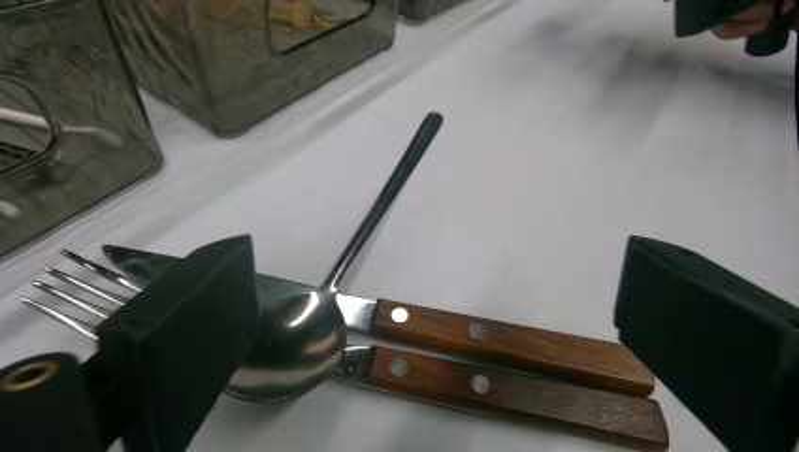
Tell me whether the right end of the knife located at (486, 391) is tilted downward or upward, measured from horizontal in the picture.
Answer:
down
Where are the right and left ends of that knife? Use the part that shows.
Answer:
(667, 427) and (336, 360)
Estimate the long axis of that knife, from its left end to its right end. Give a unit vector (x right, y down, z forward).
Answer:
[0.98, 0.19, -0.02]
